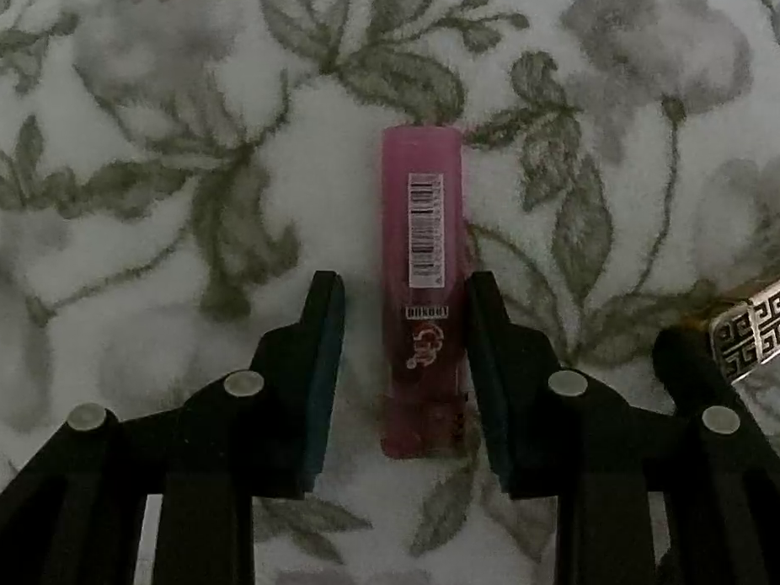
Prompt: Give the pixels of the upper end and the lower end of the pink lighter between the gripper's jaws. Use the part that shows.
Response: [418, 126] and [427, 457]

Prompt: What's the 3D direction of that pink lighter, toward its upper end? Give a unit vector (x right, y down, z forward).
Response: [-0.03, -1.00, -0.09]

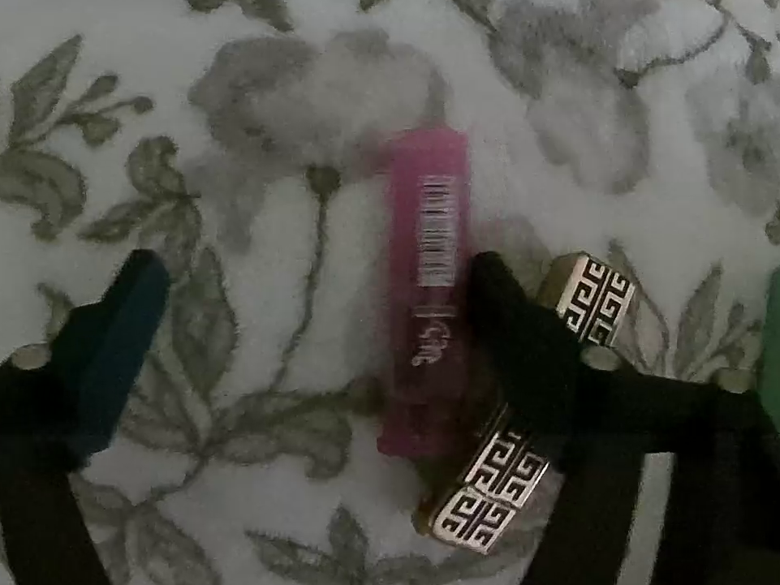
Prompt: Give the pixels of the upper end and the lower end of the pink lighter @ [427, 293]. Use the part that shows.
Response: [424, 127] and [421, 458]

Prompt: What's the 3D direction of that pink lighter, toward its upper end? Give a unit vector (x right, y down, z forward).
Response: [0.00, -1.00, 0.01]

